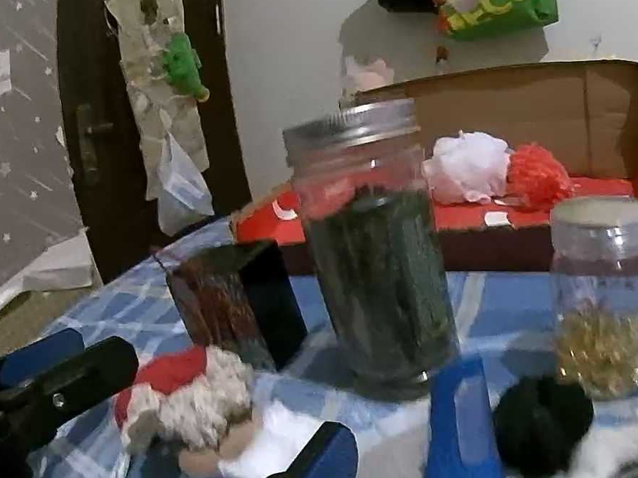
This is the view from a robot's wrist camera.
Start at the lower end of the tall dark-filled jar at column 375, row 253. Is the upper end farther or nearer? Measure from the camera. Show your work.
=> Ends: upper column 353, row 106; lower column 407, row 398
Axis, lower to upper (right, down, forward): [-0.22, -0.95, -0.24]
Result: nearer
